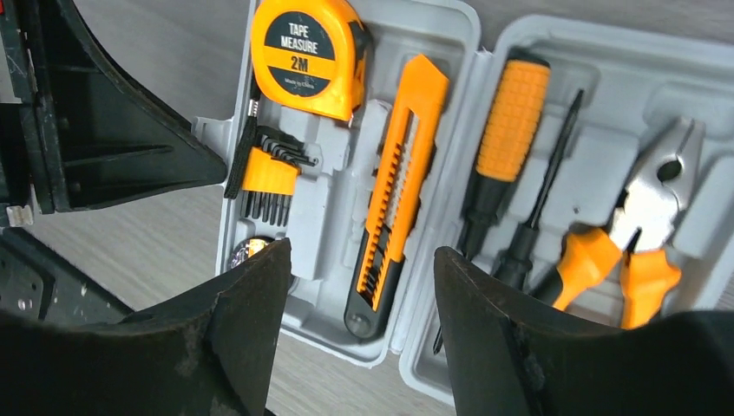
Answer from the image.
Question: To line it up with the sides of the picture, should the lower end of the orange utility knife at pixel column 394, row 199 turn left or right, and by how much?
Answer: turn it right by 14°

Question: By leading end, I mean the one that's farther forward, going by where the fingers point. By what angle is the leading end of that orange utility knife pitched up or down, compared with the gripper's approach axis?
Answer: up by 56°

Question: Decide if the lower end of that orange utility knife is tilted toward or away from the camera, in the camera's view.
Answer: away from the camera

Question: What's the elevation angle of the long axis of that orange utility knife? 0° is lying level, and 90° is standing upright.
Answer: 1°

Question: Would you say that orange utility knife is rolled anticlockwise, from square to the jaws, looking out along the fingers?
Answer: no

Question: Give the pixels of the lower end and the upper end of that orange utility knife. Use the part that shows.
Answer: column 360, row 338 and column 429, row 56

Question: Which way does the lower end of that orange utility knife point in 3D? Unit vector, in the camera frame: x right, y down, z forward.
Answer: [-0.21, 0.94, 0.27]

